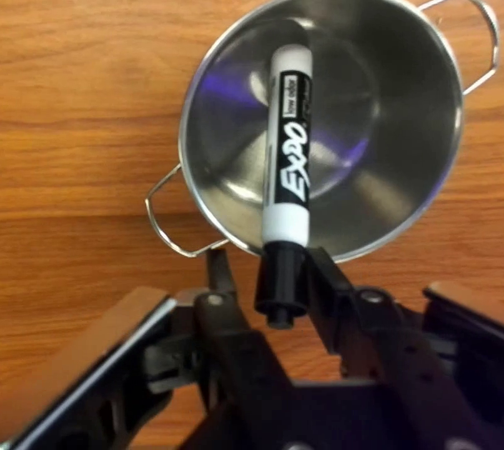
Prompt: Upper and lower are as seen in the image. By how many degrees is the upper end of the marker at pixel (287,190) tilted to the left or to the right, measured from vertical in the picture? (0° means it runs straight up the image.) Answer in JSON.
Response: {"direction": "right", "degrees": 3}

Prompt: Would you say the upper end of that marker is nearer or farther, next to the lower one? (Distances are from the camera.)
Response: Farther.

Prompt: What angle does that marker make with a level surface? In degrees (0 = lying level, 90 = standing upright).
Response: 39°.

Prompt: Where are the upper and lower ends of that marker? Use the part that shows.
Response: (294,44) and (280,328)

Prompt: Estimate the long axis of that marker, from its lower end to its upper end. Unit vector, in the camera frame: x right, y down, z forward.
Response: x=0.07, y=-0.93, z=0.36

